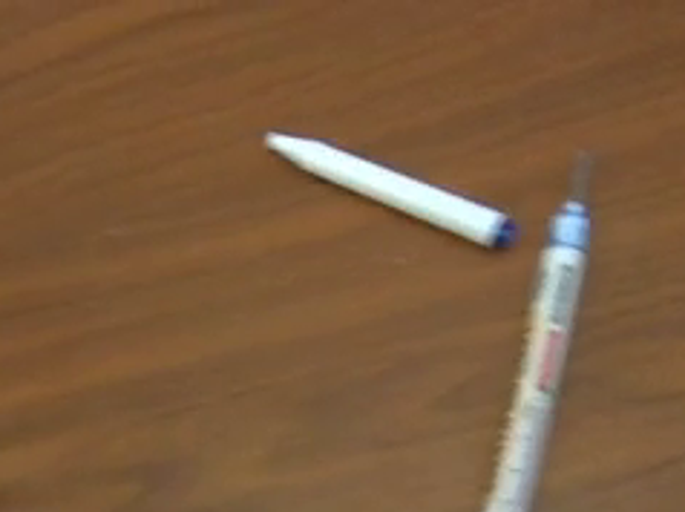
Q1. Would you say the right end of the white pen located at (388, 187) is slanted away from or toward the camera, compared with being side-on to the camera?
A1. toward

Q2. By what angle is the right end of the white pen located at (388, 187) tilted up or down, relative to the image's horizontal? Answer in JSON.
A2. {"direction": "down", "degrees": 22}

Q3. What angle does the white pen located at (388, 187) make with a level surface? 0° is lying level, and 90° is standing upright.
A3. 1 degree

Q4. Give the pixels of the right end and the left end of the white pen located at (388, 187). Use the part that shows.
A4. (514, 238) and (265, 137)

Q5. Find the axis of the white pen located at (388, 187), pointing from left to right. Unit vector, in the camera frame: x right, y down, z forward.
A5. [0.87, 0.40, -0.28]

